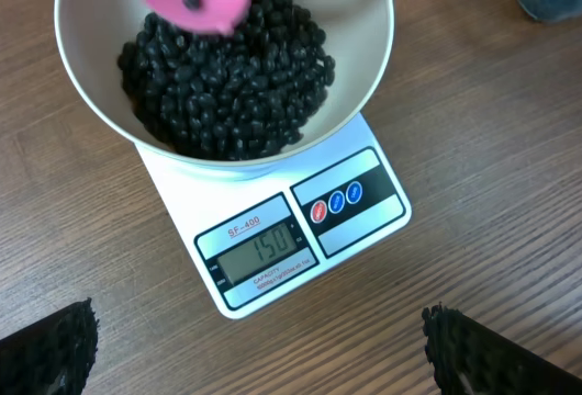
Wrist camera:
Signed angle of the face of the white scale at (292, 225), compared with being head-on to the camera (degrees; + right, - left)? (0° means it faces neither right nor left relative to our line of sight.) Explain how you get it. Normal (right, down, forward): x=0.16, y=-0.09, z=-0.98
Result: 10
